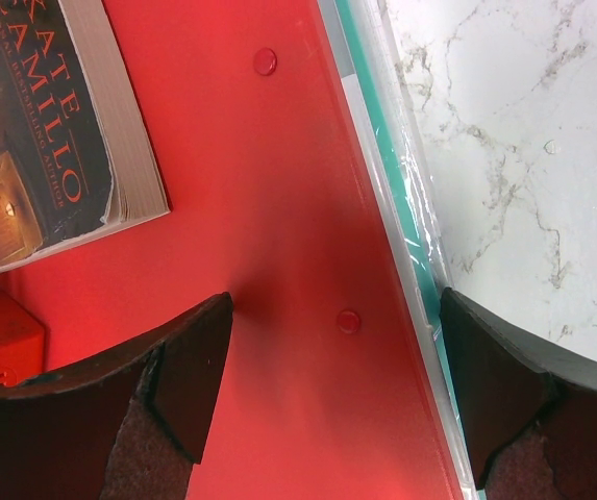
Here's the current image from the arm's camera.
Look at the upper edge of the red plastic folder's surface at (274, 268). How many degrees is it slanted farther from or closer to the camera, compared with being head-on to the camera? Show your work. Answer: Normal (right, down, forward): x=-0.39, y=0.19, z=-0.90
Result: 15 deg closer to the camera
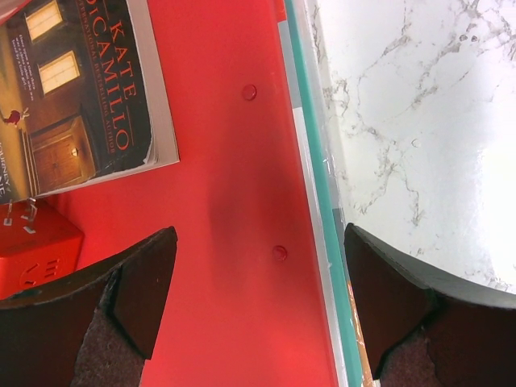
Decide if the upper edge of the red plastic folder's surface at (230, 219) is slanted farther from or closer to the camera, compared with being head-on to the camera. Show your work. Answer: Normal (right, down, forward): x=-0.46, y=0.14, z=-0.88
Result: Closer to the camera
